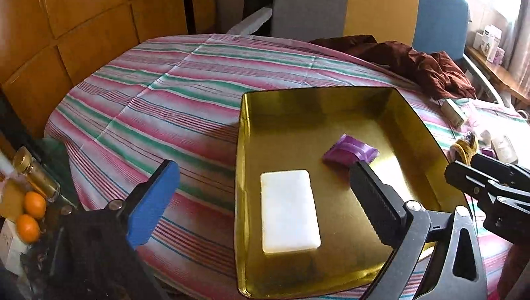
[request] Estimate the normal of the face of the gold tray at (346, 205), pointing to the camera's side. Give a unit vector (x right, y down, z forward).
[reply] [-0.01, -0.60, -0.80]
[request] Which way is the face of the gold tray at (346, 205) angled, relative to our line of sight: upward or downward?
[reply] up
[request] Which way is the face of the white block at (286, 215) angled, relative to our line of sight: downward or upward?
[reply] up
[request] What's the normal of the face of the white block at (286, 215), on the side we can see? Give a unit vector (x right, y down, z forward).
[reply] [0.00, -0.63, -0.78]
